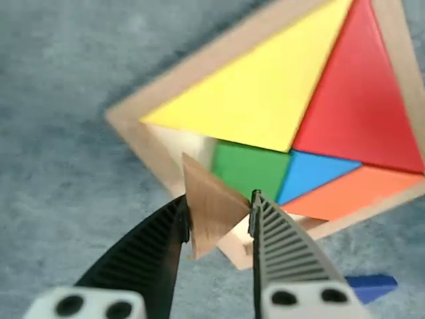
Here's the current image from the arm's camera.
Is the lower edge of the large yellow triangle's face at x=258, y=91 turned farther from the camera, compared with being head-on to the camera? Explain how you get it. Normal (right, down, forward): (-0.04, 0.47, -0.88)
Result: yes
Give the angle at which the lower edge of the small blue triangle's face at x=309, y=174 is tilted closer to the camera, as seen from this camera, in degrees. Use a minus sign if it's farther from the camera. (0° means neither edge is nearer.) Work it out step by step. Normal (right, down, forward): (-0.02, 0.51, -0.86)
Result: -34
